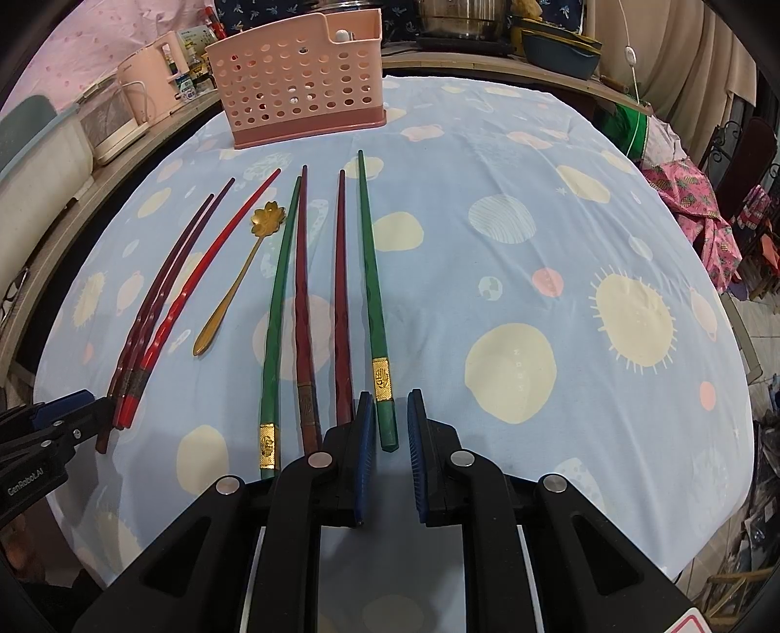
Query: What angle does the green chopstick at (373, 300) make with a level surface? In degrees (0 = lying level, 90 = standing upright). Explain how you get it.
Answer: Ends: upper (360, 150); lower (390, 451)
Axis, lower to upper (right, down, forward): [-0.11, -0.83, 0.55]
Up: [-0.07, -0.54, -0.84]
Result: 0°
